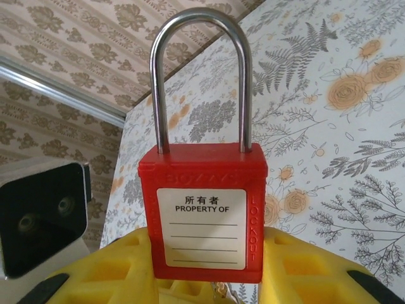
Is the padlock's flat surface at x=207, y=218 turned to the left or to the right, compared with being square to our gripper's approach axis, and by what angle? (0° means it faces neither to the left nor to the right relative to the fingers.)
3 degrees to the left
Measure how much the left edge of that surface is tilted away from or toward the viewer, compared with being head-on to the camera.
3 degrees away from the viewer
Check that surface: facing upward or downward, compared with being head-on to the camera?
downward
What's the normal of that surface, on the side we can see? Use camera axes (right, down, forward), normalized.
x=-0.06, y=0.31, z=-0.95
